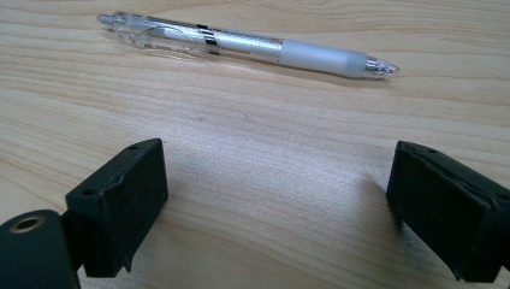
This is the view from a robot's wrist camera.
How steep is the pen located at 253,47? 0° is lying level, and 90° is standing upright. 0°
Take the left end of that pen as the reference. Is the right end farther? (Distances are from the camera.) No
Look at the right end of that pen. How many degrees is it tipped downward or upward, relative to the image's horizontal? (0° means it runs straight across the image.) 9° down
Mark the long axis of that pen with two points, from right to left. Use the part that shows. 398,72 and 98,22
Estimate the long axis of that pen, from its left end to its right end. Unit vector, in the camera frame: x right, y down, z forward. [0.97, 0.20, -0.10]
